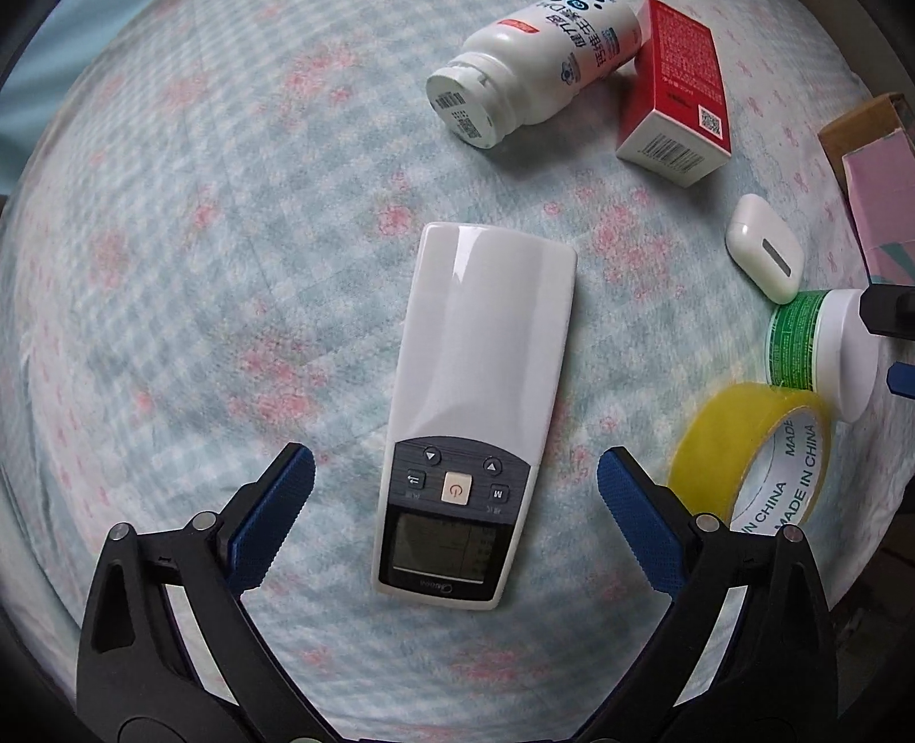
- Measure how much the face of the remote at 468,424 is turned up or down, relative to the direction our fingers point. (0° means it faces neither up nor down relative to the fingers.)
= Up by 13 degrees.
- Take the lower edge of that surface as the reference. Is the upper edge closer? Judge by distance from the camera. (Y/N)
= Y
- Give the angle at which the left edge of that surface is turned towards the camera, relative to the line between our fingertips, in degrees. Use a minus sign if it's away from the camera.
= -1
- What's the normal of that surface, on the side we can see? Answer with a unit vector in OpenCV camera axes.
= (-0.01, 0.10, -0.99)
